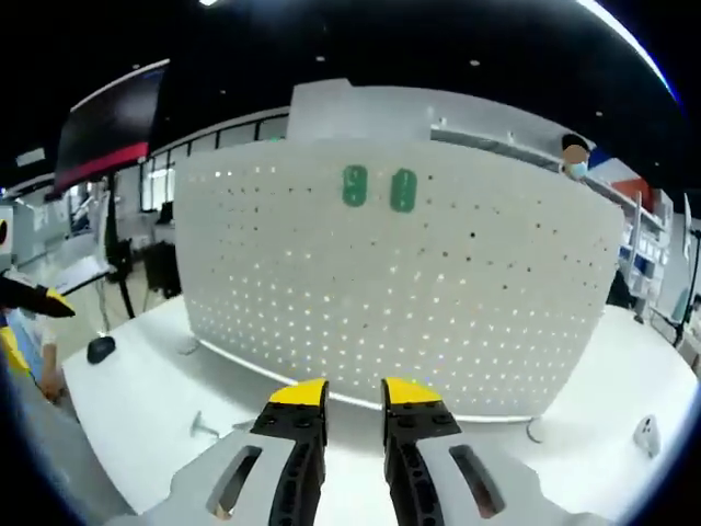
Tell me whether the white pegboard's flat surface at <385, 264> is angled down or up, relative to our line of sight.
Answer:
down
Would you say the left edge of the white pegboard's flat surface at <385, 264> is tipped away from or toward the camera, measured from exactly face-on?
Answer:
away
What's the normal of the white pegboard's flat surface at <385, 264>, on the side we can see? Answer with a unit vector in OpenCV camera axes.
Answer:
x=-0.28, y=0.26, z=-0.93
